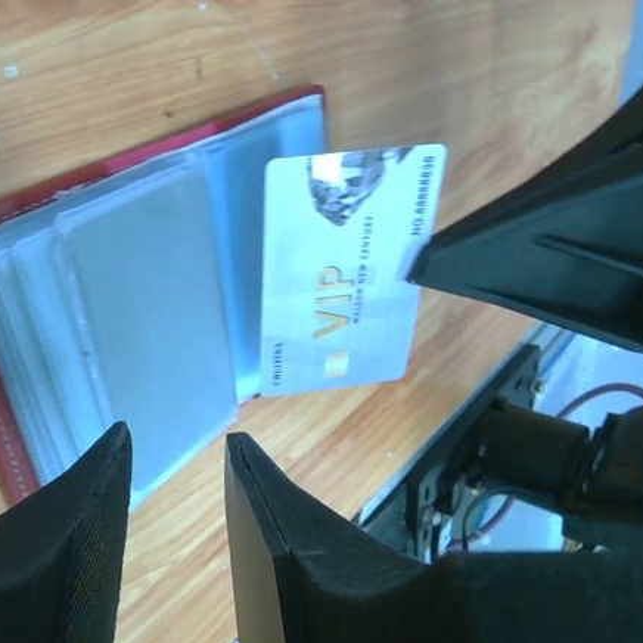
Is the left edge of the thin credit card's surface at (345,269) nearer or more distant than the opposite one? Nearer
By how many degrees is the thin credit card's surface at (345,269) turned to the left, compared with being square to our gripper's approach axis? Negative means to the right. -7
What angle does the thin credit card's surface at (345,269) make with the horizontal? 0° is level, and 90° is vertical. 41 degrees
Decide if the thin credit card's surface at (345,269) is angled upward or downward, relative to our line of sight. Downward
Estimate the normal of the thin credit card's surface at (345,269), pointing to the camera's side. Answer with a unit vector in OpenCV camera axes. x=0.28, y=0.52, z=-0.81
